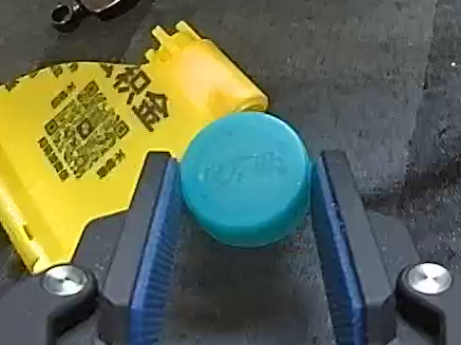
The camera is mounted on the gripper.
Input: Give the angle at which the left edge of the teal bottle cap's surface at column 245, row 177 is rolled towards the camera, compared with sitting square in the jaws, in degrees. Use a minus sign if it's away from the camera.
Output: -9
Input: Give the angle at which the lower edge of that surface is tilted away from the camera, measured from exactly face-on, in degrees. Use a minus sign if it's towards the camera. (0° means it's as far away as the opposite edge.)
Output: -20
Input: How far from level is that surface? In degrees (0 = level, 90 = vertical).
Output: 3 degrees
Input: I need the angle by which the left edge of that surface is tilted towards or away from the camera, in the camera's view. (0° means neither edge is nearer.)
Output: Away by 10 degrees
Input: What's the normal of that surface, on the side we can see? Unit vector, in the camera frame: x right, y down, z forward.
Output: x=-0.18, y=-0.35, z=-0.92
